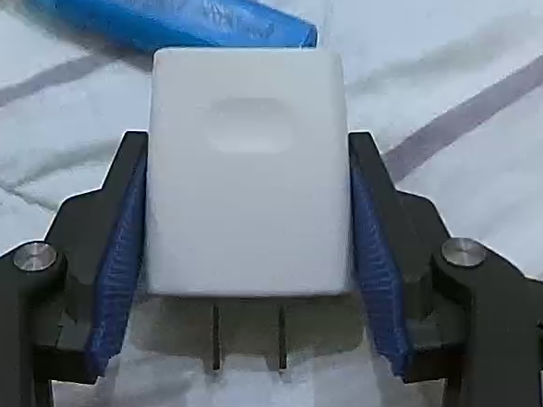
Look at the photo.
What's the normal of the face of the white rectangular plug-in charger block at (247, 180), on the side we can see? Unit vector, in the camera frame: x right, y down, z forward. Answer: [-0.02, -0.25, -0.97]
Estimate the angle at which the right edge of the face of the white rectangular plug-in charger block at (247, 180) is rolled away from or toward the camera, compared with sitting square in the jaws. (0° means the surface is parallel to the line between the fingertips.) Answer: 4° toward.
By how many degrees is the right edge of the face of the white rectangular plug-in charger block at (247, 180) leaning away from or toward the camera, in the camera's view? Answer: 4° toward.
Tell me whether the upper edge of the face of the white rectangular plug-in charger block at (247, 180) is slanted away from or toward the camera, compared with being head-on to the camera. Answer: Away.
